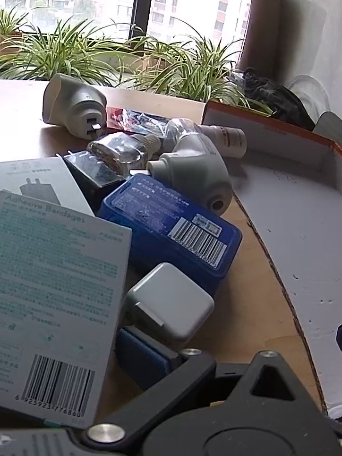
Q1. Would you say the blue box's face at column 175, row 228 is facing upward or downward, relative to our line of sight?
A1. Up.

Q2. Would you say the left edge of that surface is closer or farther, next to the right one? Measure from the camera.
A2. Closer.

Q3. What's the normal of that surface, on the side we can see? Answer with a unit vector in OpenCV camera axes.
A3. [0.35, -0.72, -0.60]

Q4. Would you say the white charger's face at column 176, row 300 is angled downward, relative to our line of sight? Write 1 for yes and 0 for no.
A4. 0

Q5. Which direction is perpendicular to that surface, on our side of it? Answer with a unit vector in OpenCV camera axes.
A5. [0.31, -0.70, -0.64]

